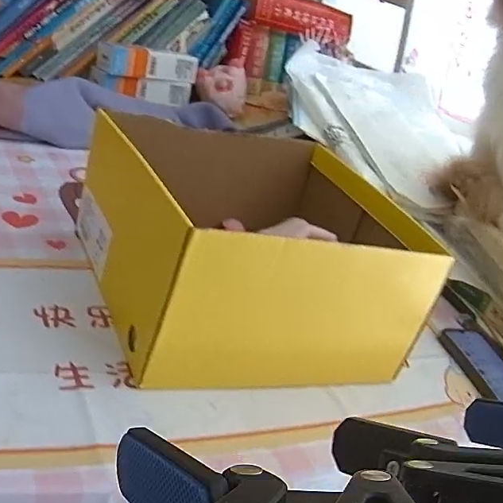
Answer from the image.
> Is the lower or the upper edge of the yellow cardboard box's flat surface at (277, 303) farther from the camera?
Lower
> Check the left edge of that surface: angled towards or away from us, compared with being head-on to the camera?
Towards
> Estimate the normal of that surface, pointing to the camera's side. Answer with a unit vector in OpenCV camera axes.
x=0.42, y=0.53, z=-0.74
